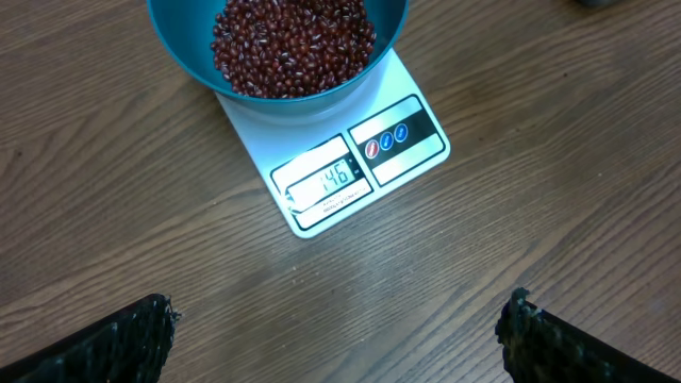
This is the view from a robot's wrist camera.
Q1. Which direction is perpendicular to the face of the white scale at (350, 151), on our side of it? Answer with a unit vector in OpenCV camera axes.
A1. [0.08, -0.08, -0.99]

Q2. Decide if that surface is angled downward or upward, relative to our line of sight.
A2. Up.

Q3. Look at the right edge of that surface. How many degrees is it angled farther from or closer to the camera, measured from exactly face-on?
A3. 6 degrees farther.

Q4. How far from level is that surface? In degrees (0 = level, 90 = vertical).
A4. 6 degrees.

